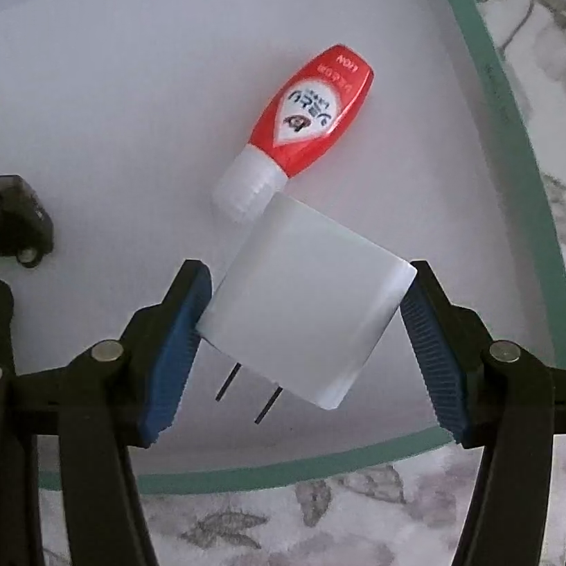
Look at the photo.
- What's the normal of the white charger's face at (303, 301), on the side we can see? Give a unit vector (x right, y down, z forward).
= (-0.17, 0.01, -0.99)
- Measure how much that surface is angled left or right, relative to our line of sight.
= left by 7 degrees
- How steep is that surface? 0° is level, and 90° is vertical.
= 9 degrees
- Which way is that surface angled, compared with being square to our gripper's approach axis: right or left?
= left
